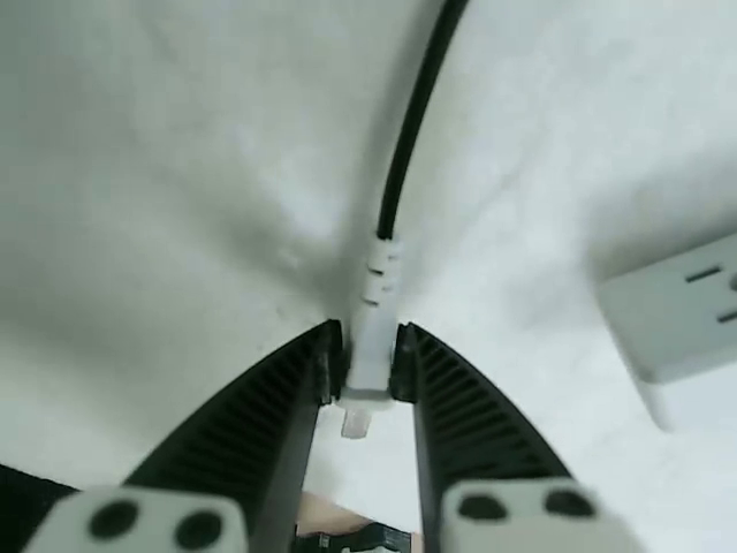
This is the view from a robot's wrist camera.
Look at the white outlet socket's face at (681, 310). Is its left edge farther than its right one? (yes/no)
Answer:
Yes.
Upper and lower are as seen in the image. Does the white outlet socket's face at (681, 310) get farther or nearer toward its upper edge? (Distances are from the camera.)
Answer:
Farther.
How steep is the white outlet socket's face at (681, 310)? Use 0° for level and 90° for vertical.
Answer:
87°.
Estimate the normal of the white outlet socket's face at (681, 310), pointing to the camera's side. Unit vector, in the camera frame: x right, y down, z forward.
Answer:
x=-0.53, y=-0.66, z=-0.54
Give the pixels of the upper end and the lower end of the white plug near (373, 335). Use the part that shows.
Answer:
(385, 237) and (359, 439)
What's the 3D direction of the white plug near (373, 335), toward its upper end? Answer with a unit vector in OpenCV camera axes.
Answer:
x=0.11, y=-0.92, z=-0.38
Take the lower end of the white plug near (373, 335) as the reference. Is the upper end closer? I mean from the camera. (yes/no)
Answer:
Yes.
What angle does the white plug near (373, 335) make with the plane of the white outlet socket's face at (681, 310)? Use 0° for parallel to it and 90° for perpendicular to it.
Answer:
48°.
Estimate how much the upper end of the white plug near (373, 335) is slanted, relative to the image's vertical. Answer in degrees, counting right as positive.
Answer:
7
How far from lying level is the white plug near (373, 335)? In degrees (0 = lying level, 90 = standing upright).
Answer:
17°.
